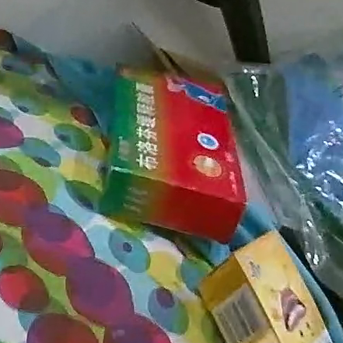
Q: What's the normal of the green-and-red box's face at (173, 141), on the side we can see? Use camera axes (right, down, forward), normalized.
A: x=0.29, y=-0.74, z=-0.60
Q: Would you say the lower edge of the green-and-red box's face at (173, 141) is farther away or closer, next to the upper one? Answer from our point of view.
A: Closer
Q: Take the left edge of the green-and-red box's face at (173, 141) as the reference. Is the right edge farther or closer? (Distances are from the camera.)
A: Farther
